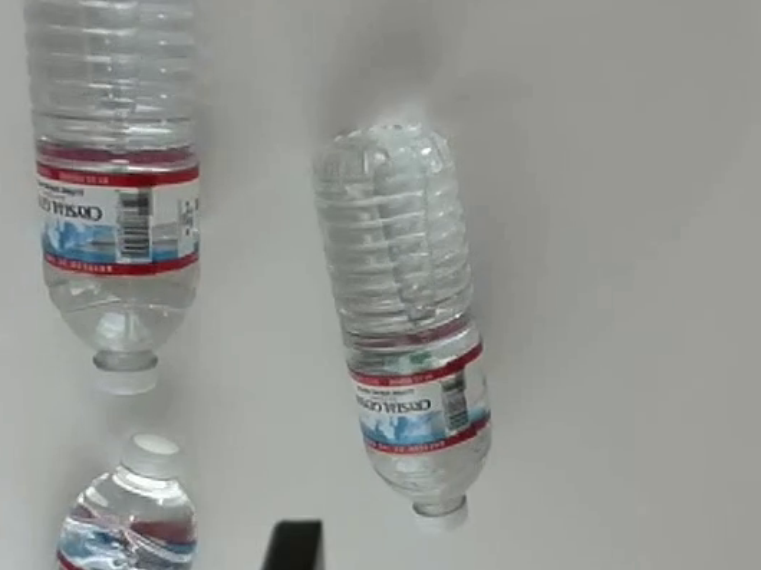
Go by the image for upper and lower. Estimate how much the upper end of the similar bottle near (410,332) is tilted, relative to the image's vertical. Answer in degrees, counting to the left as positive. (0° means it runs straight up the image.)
10

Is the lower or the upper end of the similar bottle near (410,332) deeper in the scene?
lower

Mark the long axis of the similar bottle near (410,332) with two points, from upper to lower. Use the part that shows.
(372,127) and (445,529)

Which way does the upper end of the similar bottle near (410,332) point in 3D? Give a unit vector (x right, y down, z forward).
[-0.18, -0.94, -0.30]

